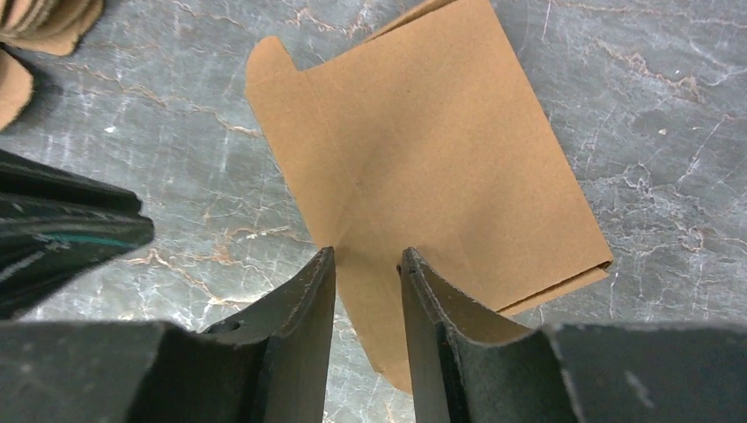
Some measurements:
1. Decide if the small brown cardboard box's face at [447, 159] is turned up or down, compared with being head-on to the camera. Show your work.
Normal (right, down, forward): (0.07, -0.10, -0.99)
Result: up
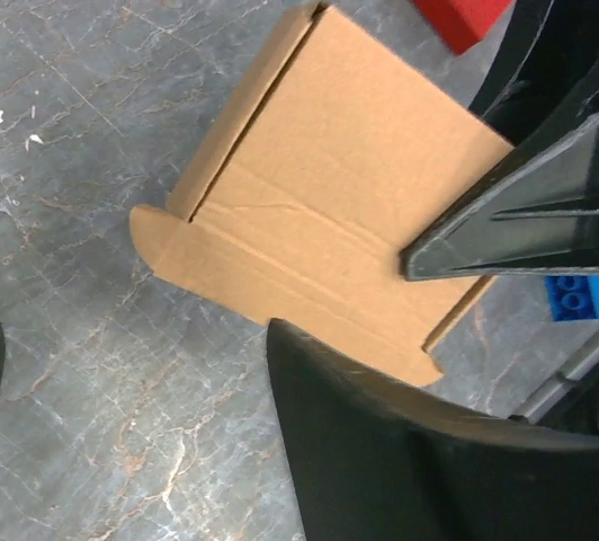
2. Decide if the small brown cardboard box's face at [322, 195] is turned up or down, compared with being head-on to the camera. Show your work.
Normal (right, down, forward): (0.36, 0.43, -0.83)
Result: down
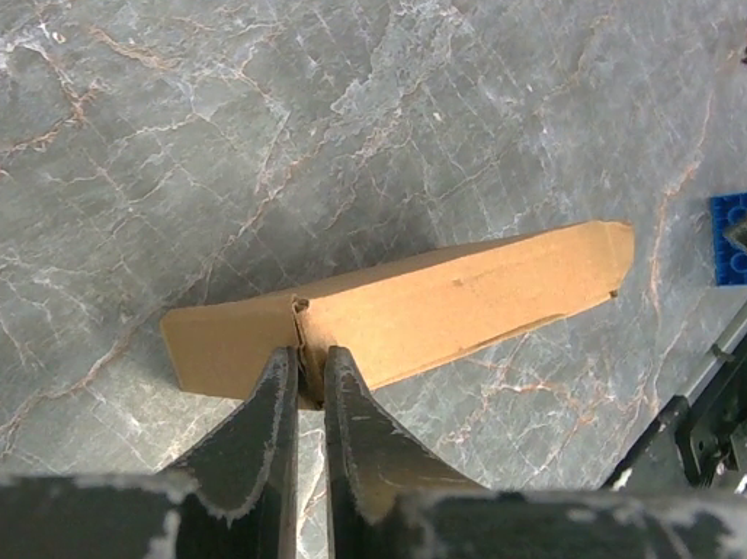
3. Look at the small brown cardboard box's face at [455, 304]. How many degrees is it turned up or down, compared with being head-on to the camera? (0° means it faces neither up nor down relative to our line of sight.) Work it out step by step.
Normal (right, down, forward): (0.62, -0.05, -0.78)
Result: up by 1°
